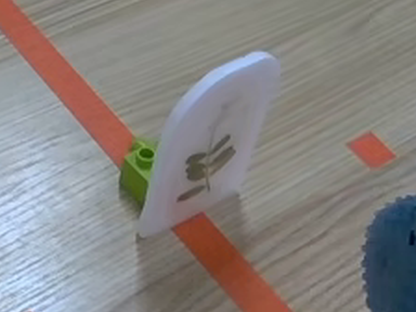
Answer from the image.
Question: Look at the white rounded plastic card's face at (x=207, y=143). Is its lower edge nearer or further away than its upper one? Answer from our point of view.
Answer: further away

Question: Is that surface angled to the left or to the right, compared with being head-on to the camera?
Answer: right

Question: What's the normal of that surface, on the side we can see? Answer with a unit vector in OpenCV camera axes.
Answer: [0.63, 0.65, -0.42]

